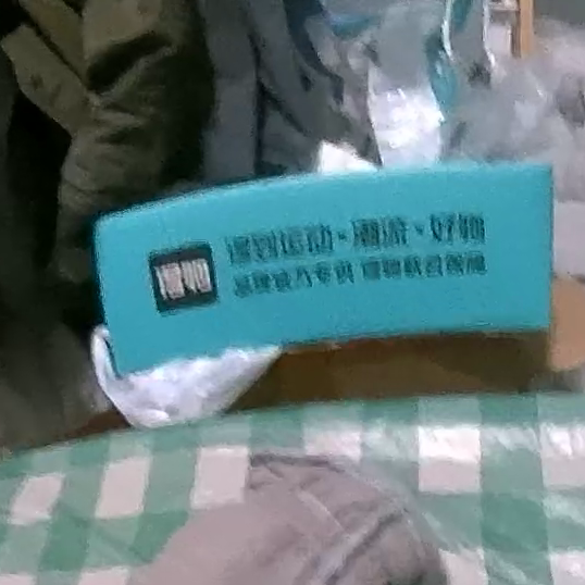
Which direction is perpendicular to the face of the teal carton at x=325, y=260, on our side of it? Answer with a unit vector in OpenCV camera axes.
(-0.16, 0.19, -0.97)
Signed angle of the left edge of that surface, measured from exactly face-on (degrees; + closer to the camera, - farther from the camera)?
-7
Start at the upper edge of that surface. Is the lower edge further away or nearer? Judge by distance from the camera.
further away
